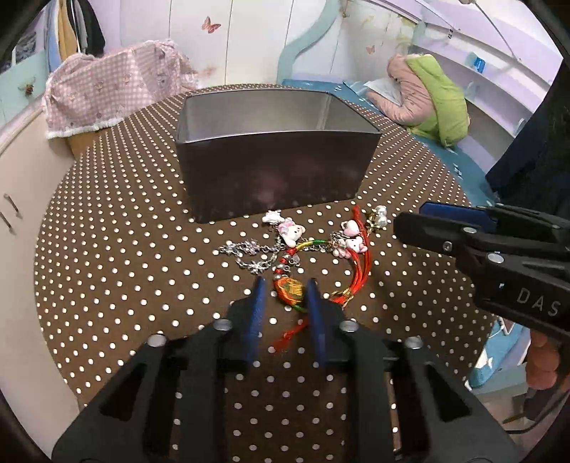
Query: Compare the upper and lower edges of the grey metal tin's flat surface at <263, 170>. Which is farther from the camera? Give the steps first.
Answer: Normal (right, down, forward): x=0.31, y=0.77, z=-0.55
Result: the lower edge
